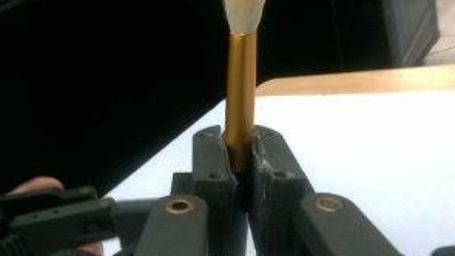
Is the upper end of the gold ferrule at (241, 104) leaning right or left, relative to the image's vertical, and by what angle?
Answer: right by 2°
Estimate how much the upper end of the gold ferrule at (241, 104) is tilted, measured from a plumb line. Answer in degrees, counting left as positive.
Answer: -26
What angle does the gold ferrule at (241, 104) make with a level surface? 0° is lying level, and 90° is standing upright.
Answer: 61°
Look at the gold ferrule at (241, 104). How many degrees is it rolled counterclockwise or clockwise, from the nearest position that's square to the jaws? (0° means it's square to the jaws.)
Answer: 0°
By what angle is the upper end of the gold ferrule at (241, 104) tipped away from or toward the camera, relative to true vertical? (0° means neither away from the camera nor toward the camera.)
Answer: away from the camera by 15°
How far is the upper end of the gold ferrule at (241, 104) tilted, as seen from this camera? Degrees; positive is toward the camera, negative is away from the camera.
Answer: 6
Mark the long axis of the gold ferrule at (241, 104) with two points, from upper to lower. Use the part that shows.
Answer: (243, 33) and (238, 172)
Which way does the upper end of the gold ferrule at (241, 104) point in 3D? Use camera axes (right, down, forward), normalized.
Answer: (0.02, -0.99, -0.16)
